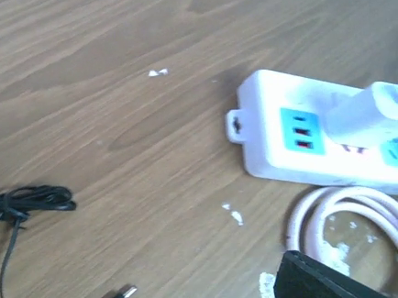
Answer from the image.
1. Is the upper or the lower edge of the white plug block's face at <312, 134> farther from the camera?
Upper.
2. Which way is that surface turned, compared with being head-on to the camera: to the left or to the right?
Right.
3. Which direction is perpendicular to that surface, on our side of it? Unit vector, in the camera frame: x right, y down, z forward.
x=0.44, y=-0.36, z=-0.82
